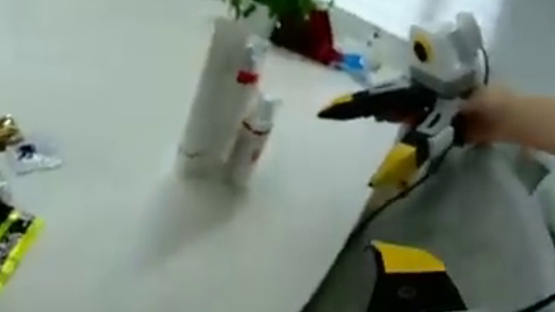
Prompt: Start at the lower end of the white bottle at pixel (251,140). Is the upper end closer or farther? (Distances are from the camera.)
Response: closer

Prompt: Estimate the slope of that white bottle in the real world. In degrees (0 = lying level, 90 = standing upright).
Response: 89 deg

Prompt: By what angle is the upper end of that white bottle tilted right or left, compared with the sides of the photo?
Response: 23 deg right

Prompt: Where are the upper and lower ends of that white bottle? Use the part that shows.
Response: (270,96) and (232,183)

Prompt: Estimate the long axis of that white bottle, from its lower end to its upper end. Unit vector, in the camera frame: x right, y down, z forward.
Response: [0.39, -0.79, -0.47]

